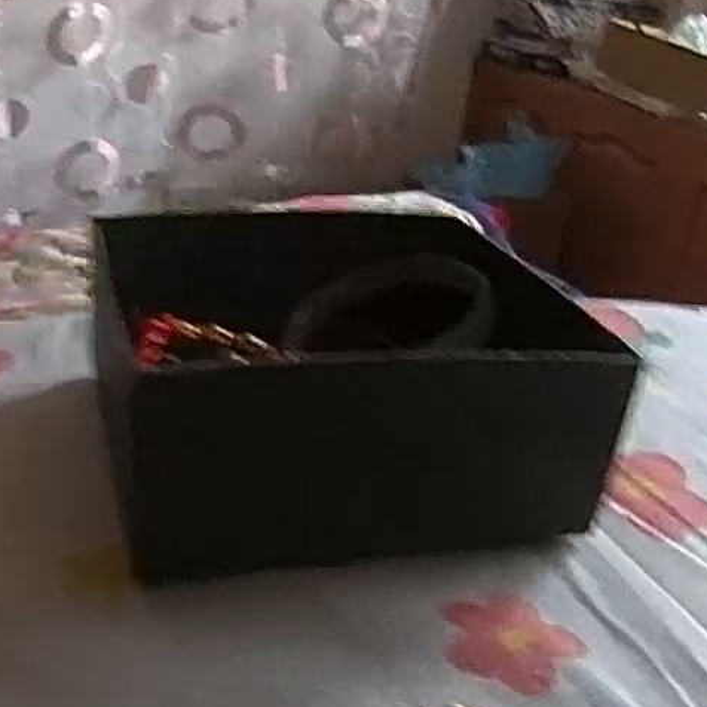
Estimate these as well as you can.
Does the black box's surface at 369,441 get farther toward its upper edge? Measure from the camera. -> No.
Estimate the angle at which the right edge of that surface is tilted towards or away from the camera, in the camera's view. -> 22 degrees away.
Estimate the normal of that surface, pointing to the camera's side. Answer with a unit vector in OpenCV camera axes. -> [0.31, 0.42, -0.85]
